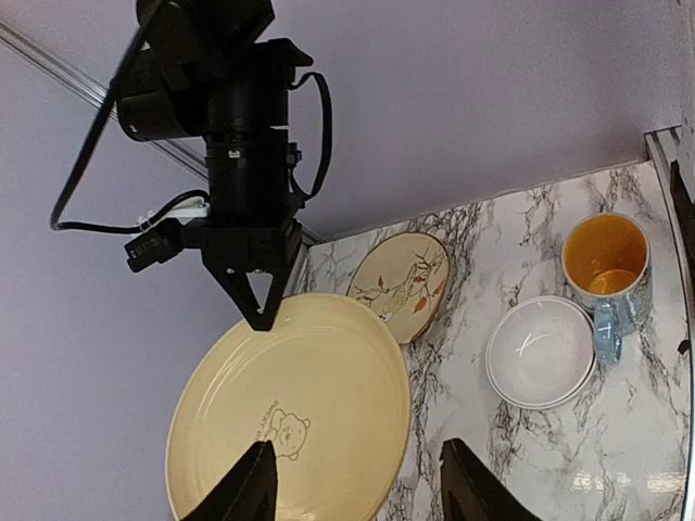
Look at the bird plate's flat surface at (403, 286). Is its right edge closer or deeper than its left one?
closer

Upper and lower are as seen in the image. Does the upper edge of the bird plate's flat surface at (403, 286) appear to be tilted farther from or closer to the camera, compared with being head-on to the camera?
farther

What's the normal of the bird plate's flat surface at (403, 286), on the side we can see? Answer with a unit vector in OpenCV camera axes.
x=-0.67, y=-0.45, z=-0.60

